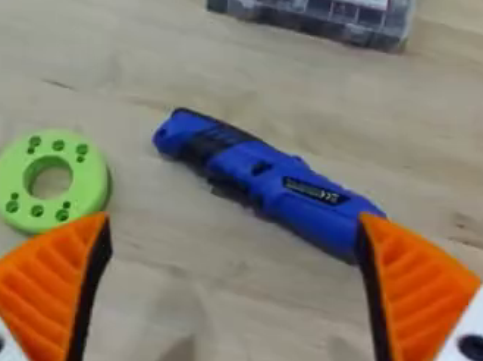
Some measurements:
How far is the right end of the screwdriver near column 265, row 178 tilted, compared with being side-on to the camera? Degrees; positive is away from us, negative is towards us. -7
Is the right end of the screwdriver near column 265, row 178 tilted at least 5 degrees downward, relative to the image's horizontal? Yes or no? yes
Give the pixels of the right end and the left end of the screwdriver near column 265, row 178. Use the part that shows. column 371, row 237 and column 161, row 120
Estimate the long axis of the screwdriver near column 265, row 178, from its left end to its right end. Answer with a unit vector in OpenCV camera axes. [0.86, 0.48, -0.15]
